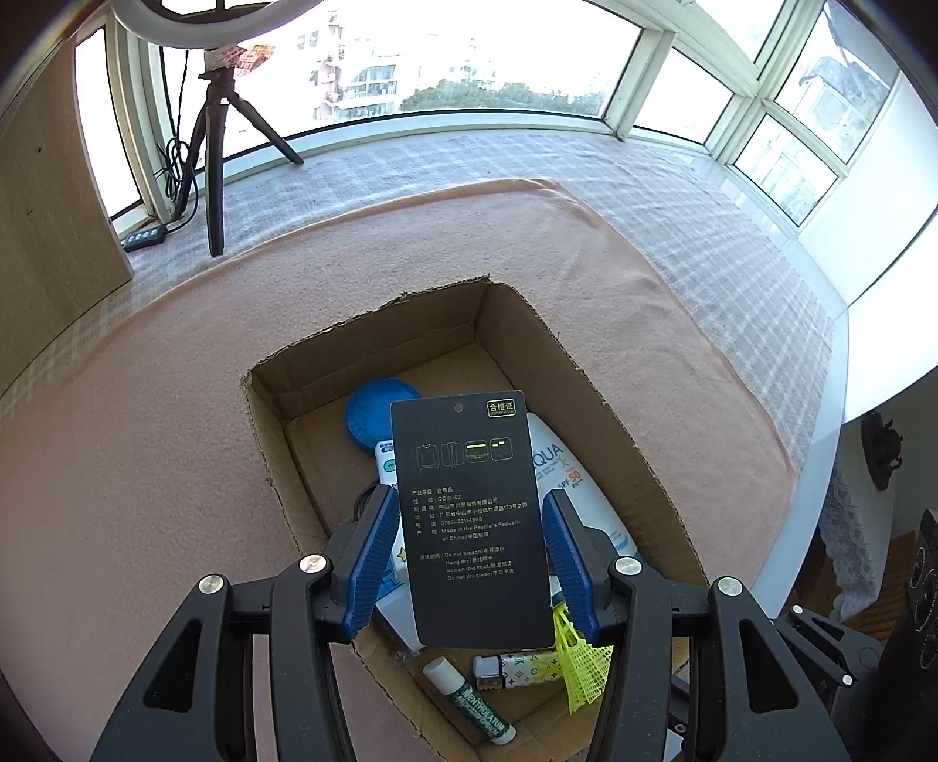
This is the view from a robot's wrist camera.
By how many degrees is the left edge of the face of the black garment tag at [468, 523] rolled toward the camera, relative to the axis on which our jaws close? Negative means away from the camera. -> 1
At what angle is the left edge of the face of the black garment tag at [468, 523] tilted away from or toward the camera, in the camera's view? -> Toward the camera by 2 degrees.
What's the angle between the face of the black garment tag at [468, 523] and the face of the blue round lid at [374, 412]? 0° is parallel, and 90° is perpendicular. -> 17 degrees.
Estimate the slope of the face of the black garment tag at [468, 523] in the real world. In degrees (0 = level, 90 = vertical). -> 14 degrees.
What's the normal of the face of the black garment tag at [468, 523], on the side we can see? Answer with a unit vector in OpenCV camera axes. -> [0.03, -0.33, -0.94]
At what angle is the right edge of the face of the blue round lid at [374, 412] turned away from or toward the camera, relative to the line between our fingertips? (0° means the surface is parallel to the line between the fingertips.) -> Away from the camera by 7 degrees.
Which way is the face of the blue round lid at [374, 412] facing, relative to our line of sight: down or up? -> Up.
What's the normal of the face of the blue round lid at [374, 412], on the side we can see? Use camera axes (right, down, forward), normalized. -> [0.13, -0.57, -0.81]
